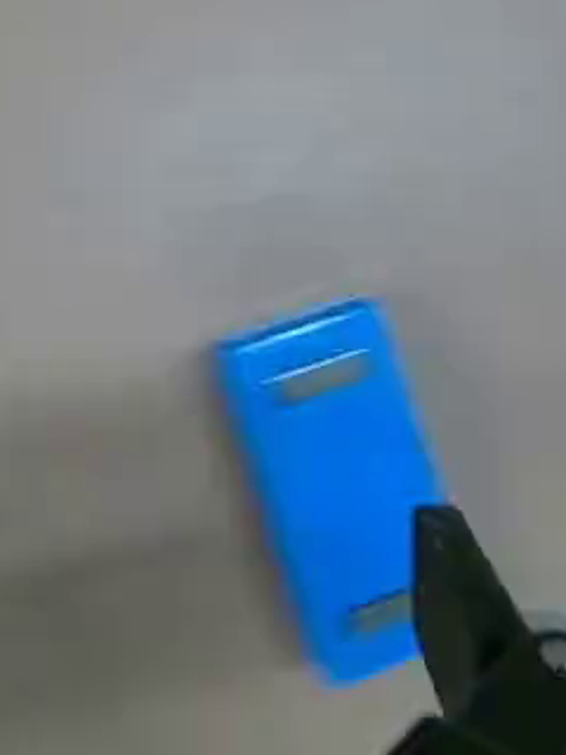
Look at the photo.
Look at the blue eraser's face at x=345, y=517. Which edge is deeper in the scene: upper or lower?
lower
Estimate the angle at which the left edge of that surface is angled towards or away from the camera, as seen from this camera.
9 deg towards
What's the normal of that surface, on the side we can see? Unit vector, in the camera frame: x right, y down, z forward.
x=0.09, y=0.10, z=-0.99
